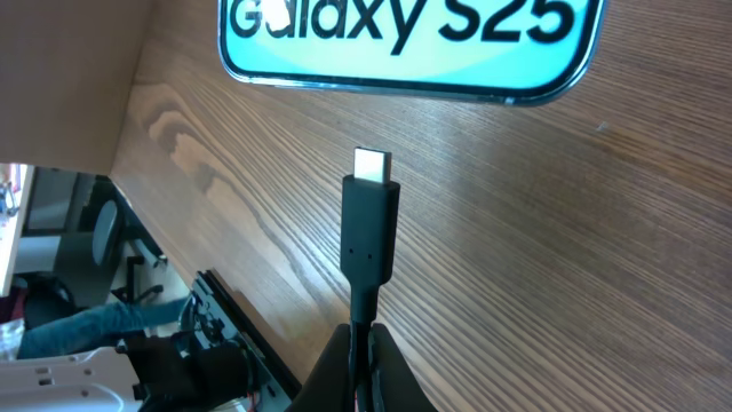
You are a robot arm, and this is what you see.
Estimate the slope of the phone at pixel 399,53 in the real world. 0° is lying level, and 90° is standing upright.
12 deg

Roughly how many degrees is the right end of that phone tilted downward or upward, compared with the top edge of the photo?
Down by 4 deg

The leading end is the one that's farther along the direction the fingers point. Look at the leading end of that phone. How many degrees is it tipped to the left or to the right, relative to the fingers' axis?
Left by 64 deg

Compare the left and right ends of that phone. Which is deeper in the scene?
Left

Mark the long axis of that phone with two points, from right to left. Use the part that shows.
590,66 and 218,43

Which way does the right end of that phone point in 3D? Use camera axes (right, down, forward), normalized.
[0.90, 0.22, -0.39]

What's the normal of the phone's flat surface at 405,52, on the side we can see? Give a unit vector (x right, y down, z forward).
[-0.42, 0.15, -0.89]

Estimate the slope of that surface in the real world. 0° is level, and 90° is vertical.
15 deg

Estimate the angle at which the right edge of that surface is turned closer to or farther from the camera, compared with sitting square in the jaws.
Closer by 25 deg

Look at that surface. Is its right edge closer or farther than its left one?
Closer

